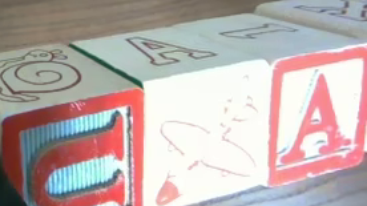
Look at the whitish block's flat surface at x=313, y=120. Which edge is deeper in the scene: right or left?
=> Right.
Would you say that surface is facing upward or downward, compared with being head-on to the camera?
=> Down.
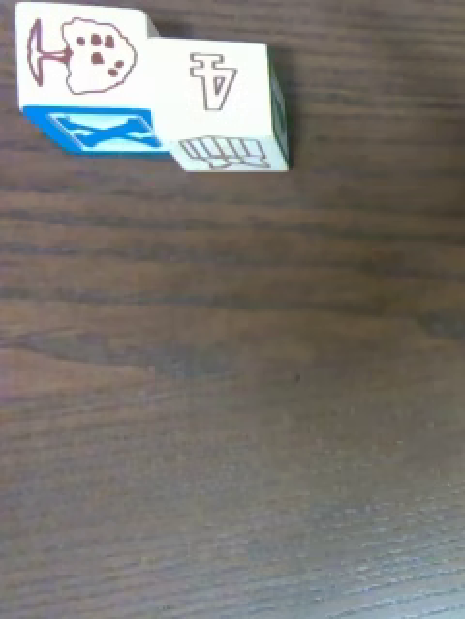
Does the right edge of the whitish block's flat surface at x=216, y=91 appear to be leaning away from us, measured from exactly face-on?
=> No.
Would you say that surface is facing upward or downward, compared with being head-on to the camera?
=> Up.
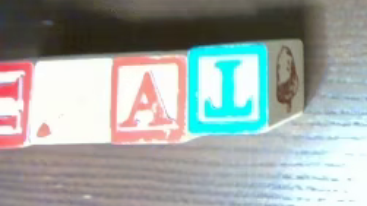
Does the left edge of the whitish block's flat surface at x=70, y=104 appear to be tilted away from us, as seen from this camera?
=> Yes.
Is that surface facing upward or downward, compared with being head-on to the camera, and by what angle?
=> 8 deg down.
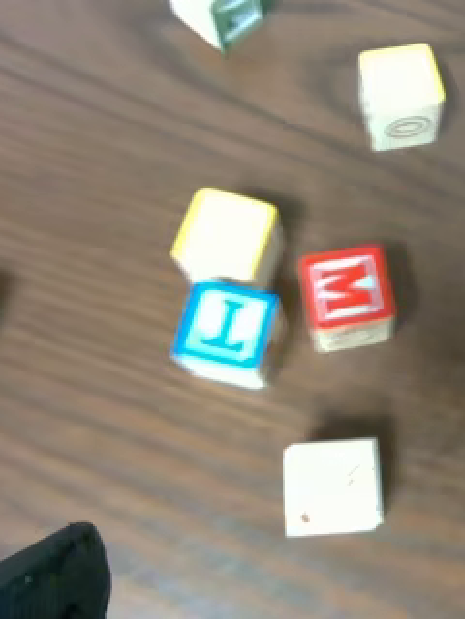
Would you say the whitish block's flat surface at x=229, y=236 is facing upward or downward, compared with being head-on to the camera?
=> Up.
